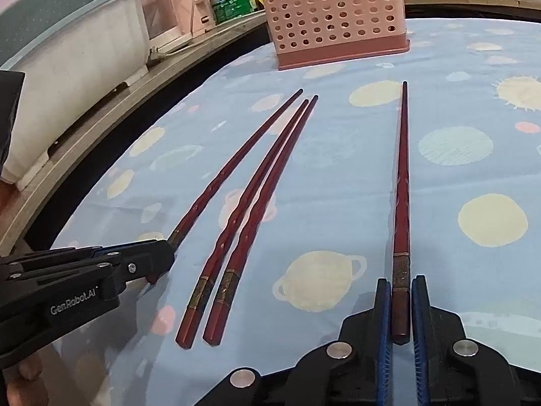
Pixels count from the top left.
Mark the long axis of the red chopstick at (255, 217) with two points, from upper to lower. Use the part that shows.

(317, 95) and (209, 344)

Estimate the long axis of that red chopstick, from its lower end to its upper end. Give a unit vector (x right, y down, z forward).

(0.31, -0.69, 0.66)

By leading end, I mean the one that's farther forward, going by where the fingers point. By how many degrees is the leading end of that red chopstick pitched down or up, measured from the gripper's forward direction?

Up by 31 deg

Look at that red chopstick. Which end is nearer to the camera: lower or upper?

Lower

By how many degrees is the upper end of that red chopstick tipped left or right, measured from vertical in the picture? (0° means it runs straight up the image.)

Right by 23 deg

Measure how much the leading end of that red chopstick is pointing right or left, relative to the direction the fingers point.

Right by 1 deg

